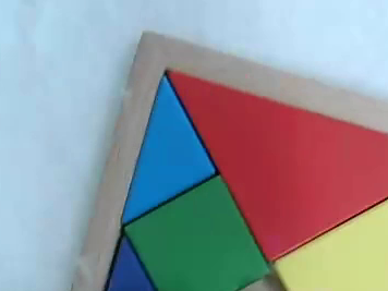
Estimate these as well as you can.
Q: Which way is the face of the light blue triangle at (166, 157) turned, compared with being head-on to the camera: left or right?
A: left
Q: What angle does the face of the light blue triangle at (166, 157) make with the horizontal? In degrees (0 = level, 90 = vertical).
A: 2°
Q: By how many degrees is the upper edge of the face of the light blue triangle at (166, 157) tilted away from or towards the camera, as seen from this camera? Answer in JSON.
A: {"direction": "away", "degrees": 10}
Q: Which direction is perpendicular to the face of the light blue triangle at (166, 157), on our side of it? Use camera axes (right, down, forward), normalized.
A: x=-0.22, y=-0.19, z=-0.96
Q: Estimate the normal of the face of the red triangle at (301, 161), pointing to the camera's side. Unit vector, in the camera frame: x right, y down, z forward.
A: x=-0.16, y=-0.21, z=-0.96
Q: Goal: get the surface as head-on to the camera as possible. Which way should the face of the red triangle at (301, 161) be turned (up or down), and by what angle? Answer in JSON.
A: {"turn": "down", "degrees": 10}
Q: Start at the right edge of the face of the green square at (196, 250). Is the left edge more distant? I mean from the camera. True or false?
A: true
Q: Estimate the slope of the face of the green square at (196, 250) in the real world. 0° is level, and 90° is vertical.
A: 2°
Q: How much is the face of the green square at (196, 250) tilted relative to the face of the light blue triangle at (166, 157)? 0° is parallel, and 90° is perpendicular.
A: 1°
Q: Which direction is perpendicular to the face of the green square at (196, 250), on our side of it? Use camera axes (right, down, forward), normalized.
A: x=-0.20, y=-0.17, z=-0.96
